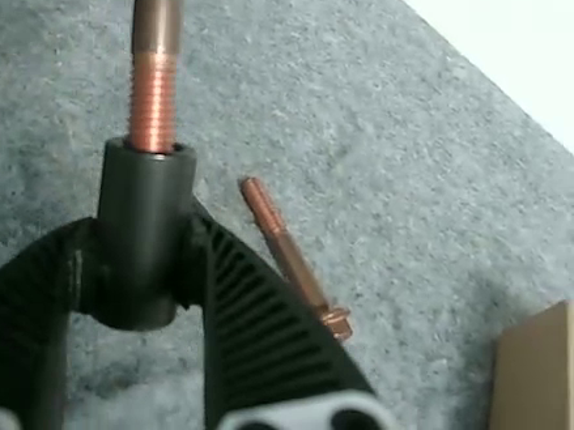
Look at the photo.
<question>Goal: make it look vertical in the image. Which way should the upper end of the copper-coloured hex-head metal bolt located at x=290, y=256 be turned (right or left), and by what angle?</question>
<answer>Turn it right by 31 degrees</answer>
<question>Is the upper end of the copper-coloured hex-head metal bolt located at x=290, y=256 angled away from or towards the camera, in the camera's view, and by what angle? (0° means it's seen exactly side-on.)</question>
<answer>Away by 18 degrees</answer>
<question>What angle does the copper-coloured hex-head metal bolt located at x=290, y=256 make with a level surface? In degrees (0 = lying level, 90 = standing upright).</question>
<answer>7 degrees</answer>
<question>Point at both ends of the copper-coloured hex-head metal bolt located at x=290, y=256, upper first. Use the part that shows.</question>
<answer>x=243, y=179 and x=342, y=341</answer>
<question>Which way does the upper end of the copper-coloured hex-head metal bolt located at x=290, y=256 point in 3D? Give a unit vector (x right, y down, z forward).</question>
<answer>[-0.49, -0.79, 0.36]</answer>
